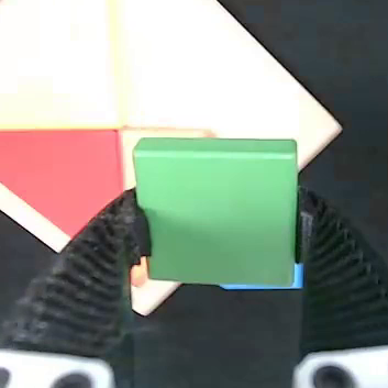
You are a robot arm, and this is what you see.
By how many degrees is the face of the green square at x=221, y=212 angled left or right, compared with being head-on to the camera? left by 9 deg
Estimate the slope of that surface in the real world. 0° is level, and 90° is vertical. 8 deg
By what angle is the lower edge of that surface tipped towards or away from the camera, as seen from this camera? away from the camera by 29 deg
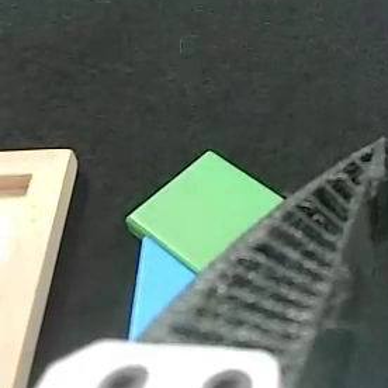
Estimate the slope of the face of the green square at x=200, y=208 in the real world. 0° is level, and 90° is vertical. 1 deg
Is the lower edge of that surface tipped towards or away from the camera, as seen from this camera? towards the camera
